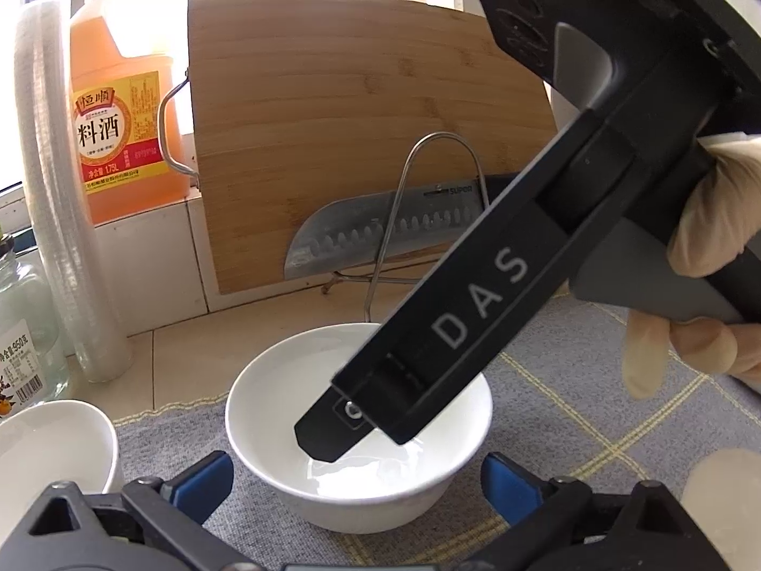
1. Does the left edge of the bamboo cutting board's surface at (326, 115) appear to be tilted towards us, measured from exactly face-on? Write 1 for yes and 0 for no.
1
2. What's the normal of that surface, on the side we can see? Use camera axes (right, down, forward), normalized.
[0.41, -0.02, -0.91]
